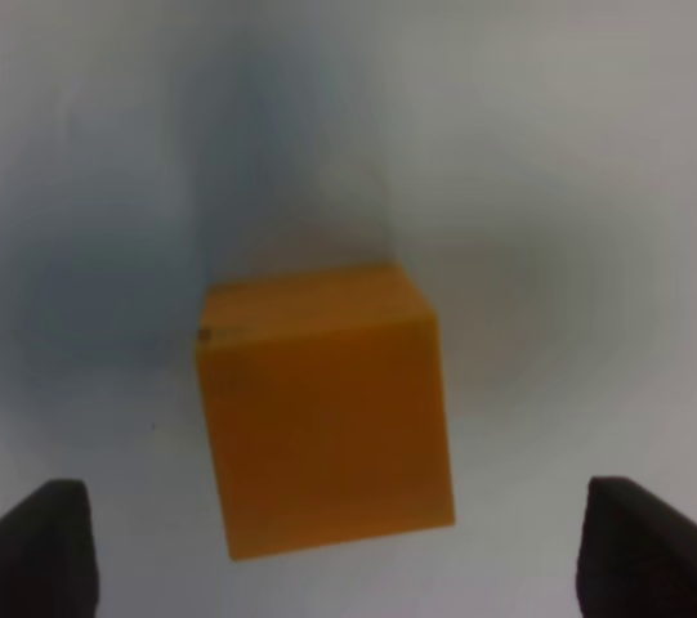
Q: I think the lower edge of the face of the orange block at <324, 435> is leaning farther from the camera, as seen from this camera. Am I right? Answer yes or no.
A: yes
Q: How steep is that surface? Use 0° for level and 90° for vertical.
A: 3°
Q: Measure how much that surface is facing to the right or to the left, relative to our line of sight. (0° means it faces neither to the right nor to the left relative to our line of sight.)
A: 6° to the right
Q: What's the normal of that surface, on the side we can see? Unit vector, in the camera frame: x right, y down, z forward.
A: x=0.12, y=0.22, z=-0.97
